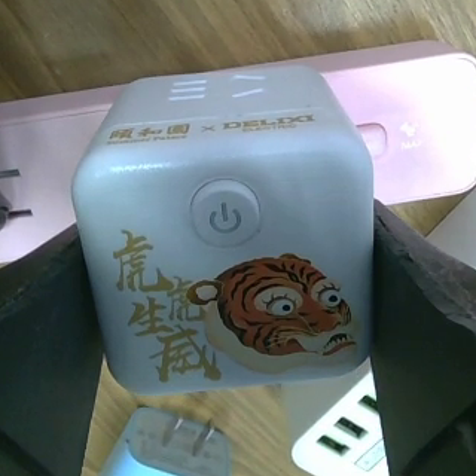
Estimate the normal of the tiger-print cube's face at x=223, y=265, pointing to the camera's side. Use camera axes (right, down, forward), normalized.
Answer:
(0.01, 0.46, -0.89)
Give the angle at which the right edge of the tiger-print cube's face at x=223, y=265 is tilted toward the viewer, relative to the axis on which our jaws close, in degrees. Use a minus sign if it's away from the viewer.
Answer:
-3
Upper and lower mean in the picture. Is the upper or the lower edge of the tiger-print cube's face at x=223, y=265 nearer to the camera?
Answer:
the upper edge
